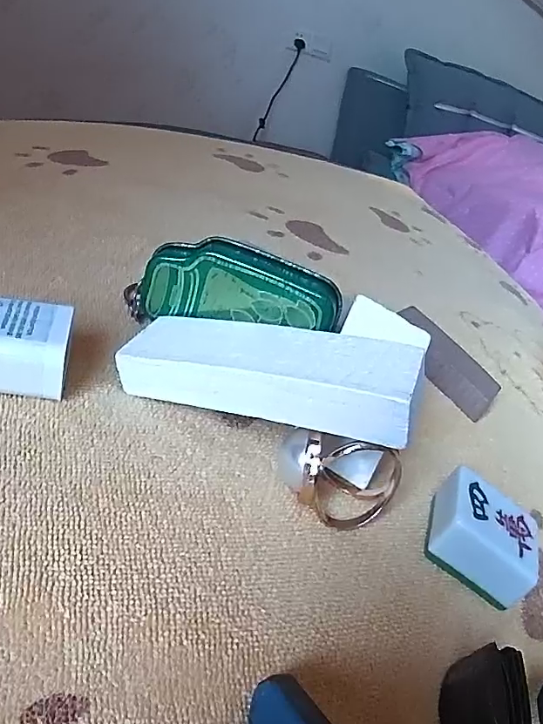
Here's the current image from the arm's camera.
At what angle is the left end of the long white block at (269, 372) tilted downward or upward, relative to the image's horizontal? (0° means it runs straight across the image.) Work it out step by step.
Ends: left (116, 352); right (419, 403)
Result: 10 degrees up
